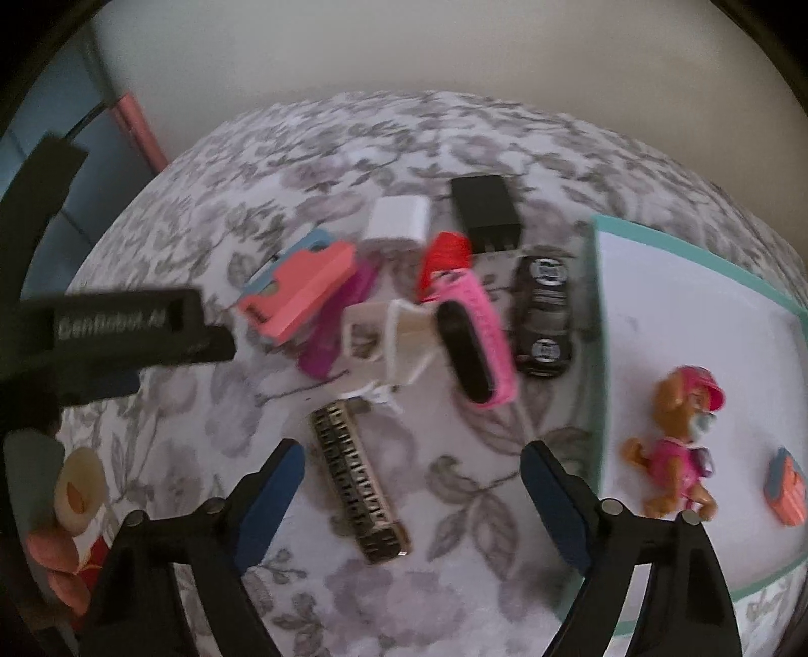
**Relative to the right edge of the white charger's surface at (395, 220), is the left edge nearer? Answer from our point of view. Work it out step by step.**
Normal (right, down, forward): (-0.16, -0.46, -0.88)
Result: no

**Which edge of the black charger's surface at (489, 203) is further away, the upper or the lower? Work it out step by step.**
Normal (right, down, forward): (-0.13, -0.40, -0.91)
Result: upper

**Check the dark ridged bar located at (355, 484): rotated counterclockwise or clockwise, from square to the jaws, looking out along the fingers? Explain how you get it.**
Ends: upper (323, 405); lower (391, 561)
Axis, lower to upper (right, down, forward): (-0.42, -0.74, 0.52)
Fingers: (0.02, -0.17, 0.99)
Result: counterclockwise

